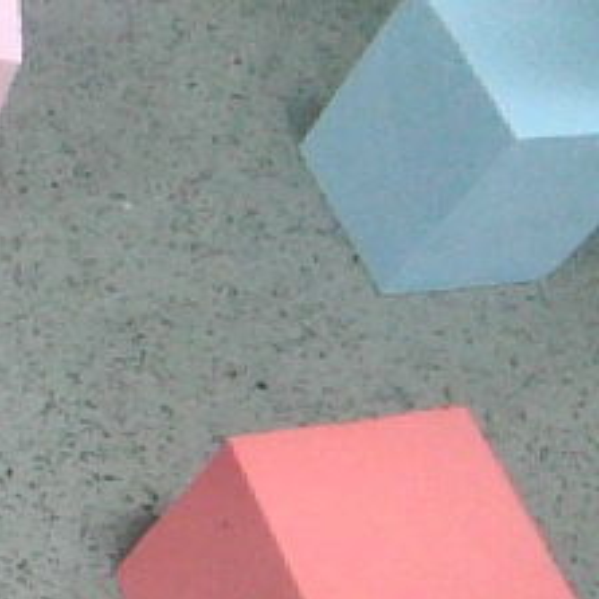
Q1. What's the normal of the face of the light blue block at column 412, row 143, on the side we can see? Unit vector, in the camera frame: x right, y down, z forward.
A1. x=-0.79, y=0.08, z=-0.61

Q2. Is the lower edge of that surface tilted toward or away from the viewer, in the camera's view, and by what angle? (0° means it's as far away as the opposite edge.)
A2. Away from the viewer by 2°

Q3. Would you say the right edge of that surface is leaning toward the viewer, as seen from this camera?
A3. Yes

